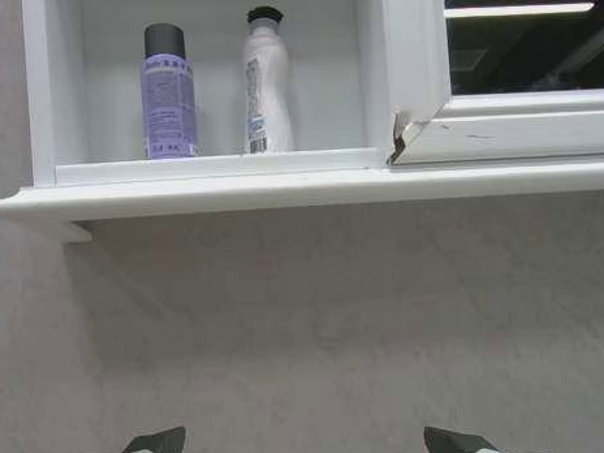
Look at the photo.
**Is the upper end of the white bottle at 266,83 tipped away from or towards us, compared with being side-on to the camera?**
away

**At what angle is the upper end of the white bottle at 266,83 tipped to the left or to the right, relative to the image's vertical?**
left by 4°

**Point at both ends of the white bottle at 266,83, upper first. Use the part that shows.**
261,7 and 271,152

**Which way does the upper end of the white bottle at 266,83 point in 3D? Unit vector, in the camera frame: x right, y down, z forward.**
x=-0.07, y=-0.97, z=0.22

